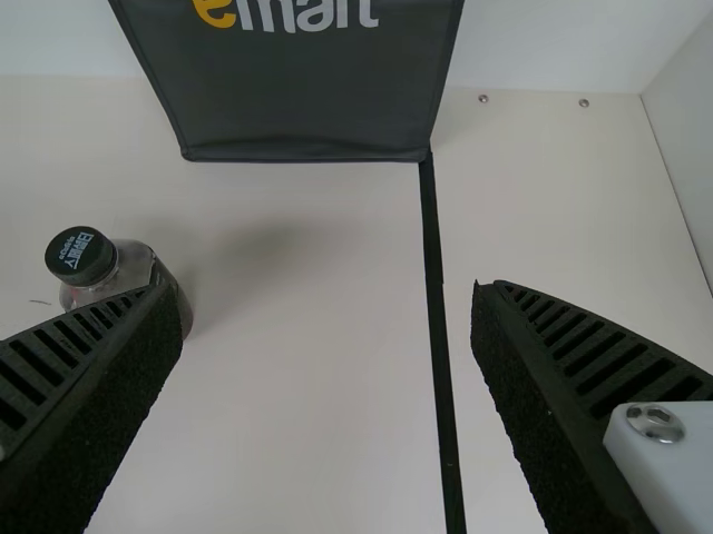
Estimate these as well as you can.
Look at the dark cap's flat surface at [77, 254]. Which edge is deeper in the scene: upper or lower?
upper
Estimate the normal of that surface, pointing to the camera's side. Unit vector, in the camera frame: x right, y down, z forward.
(0.04, -0.42, -0.91)
